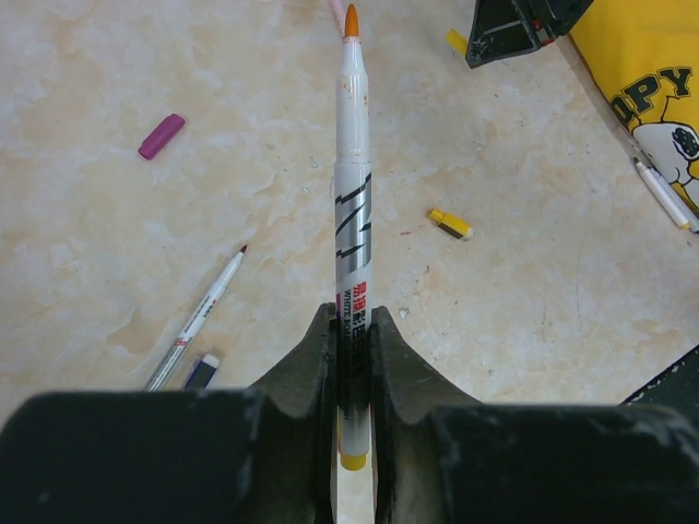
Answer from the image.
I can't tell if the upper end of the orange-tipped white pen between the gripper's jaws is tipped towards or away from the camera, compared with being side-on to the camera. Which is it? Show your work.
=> Ends: upper column 351, row 4; lower column 356, row 469
Axis, lower to upper (right, down, forward): (-0.01, -0.96, -0.26)
Result: towards the camera
